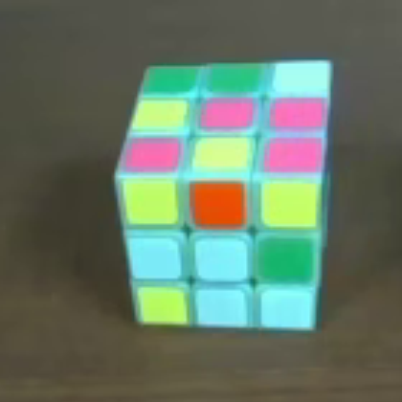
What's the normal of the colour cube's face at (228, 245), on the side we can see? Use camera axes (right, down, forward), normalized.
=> x=-0.12, y=0.60, z=-0.79
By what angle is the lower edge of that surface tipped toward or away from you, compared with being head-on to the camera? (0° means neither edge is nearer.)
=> 40° away.
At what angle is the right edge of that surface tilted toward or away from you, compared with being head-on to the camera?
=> 7° toward.
